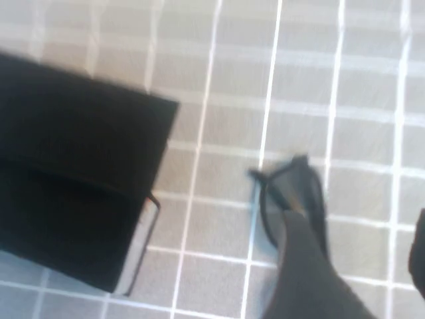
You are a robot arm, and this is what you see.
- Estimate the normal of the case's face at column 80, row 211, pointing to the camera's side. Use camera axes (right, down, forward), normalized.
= [-0.09, -0.26, -0.96]
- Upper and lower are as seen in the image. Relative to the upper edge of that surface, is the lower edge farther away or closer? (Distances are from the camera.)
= closer
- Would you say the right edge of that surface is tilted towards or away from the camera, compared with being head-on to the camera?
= towards the camera
